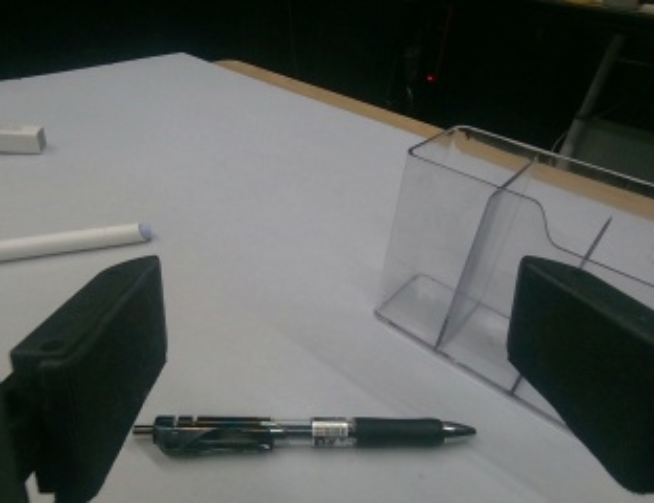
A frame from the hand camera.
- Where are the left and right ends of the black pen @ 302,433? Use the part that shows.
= 132,435 and 474,430
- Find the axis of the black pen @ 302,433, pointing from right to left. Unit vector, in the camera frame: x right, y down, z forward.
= (-0.99, -0.02, -0.17)
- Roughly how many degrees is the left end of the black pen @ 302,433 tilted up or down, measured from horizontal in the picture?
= 1° down
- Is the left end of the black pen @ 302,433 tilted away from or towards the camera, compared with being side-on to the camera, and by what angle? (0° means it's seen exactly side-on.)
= 7° towards
